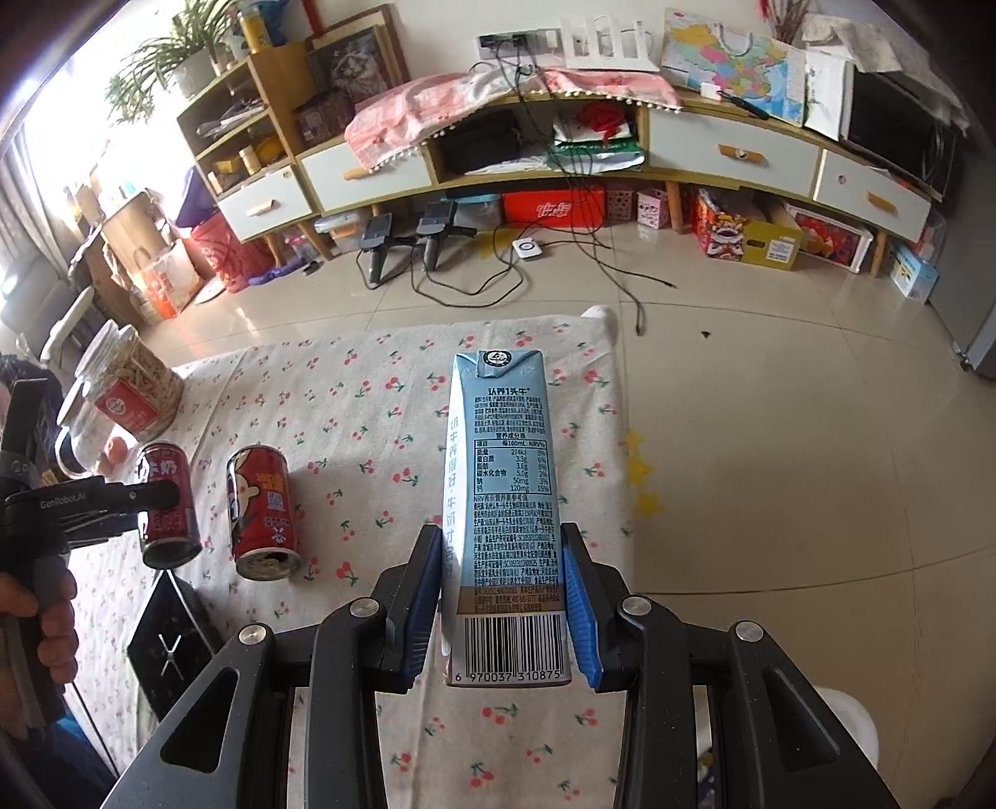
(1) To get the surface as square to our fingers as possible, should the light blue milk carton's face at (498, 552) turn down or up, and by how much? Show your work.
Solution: Normal (right, down, forward): (0.01, -0.58, -0.81)
Fingers: (0.01, -0.17, 0.99)
Result: turn it down by 45 deg
